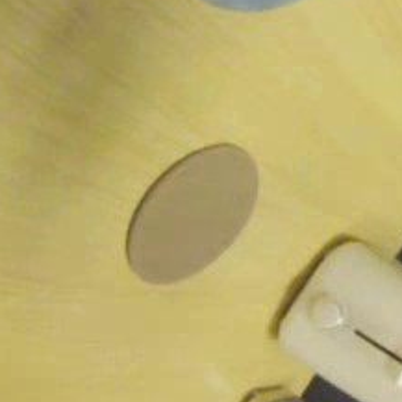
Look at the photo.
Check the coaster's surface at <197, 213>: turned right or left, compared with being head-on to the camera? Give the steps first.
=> Normal (right, down, forward): (0.62, 0.54, -0.57)
Result: right
